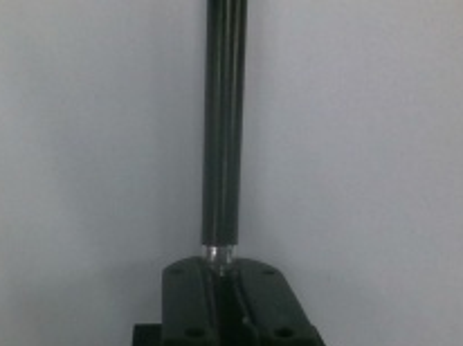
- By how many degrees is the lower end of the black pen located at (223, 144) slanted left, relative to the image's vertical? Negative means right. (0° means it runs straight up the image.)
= 3
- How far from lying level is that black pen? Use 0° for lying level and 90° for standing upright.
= 2 degrees
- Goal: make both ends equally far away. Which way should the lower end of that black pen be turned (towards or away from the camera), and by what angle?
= Turn it away from the camera by 4 degrees
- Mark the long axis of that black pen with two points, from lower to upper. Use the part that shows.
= (217, 270) and (229, 1)
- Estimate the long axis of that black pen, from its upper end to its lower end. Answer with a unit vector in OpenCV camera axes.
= (-0.04, 1.00, 0.00)
